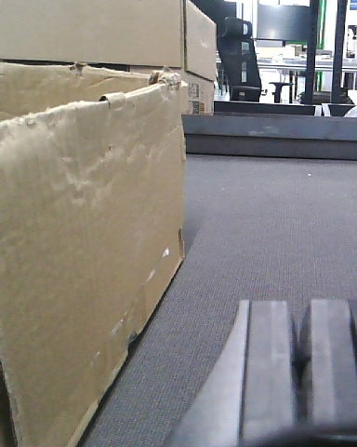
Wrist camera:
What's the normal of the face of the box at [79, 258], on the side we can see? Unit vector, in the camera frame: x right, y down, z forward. x=0.97, y=0.08, z=-0.25
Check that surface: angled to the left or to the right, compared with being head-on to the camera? to the right
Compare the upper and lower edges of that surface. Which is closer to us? the upper edge
